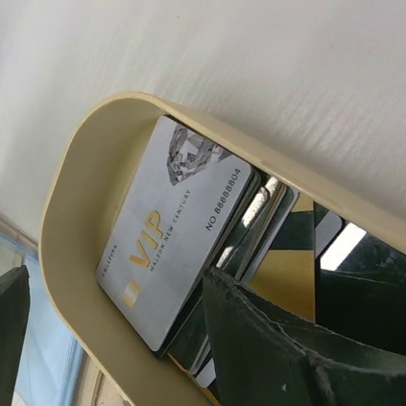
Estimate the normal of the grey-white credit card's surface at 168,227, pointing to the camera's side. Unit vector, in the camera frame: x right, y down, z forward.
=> x=-0.63, y=-0.08, z=-0.77
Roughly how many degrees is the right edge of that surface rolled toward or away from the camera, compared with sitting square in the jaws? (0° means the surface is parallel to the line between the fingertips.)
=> 51° toward
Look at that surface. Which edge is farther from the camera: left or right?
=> left
